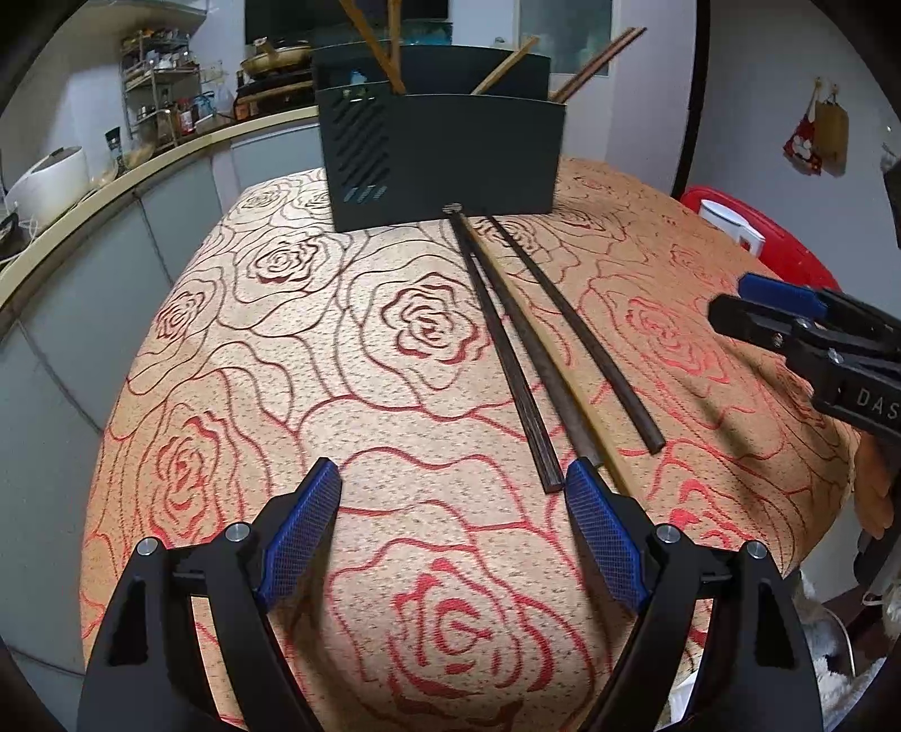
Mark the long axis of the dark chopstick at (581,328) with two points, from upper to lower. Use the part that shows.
(488,215) and (660,451)

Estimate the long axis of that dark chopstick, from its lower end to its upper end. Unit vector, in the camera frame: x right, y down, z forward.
x=-0.22, y=-0.70, z=0.68

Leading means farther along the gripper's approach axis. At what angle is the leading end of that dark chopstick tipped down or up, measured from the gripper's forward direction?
31 degrees up

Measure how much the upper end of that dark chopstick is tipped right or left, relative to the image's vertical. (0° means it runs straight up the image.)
36 degrees left

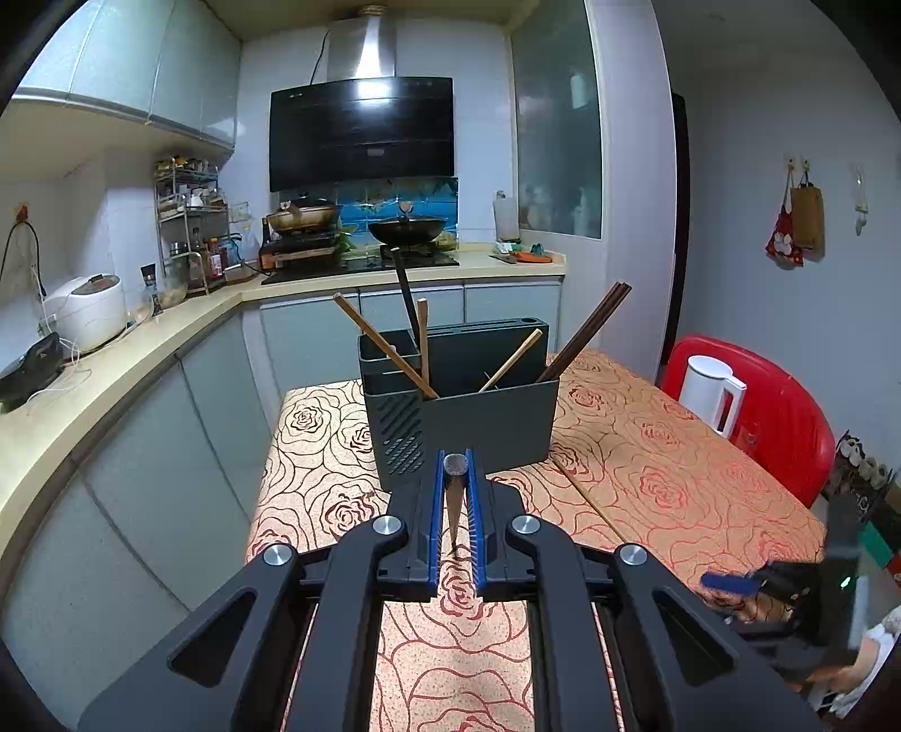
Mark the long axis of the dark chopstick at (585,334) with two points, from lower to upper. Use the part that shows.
(541,384) and (626,282)

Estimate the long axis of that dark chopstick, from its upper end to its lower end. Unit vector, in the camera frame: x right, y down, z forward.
x=-0.58, y=0.74, z=0.34

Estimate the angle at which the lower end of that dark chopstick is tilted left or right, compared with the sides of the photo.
40 degrees left

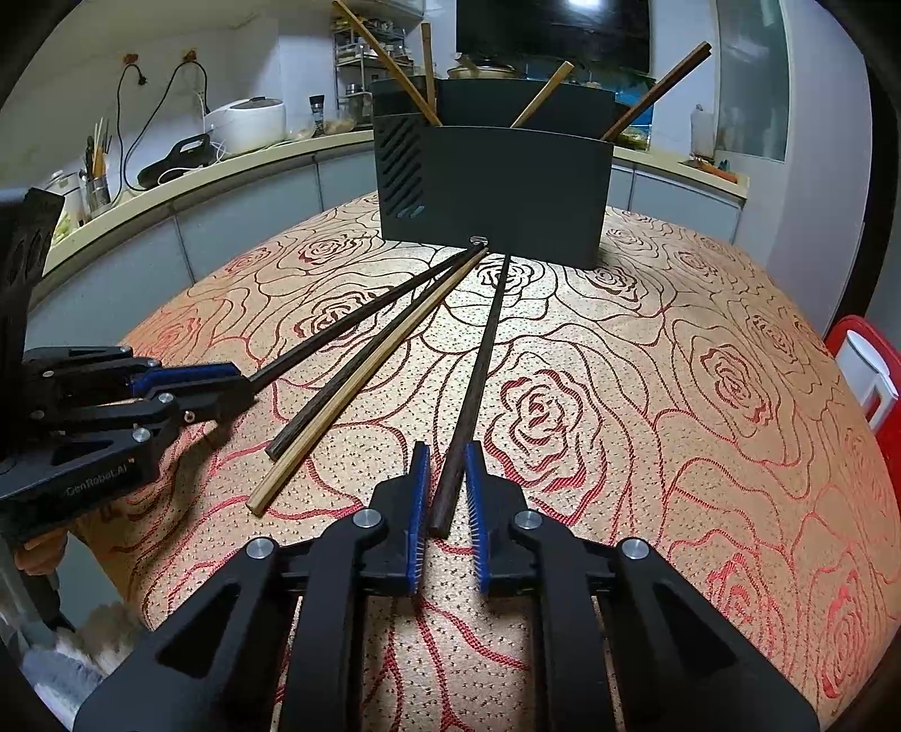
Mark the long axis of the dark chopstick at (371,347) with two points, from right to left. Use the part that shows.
(481,243) and (268,456)

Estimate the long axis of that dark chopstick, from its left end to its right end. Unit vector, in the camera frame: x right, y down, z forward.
x=0.39, y=-0.58, z=0.72

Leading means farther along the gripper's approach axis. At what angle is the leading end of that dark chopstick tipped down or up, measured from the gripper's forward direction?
25 degrees up

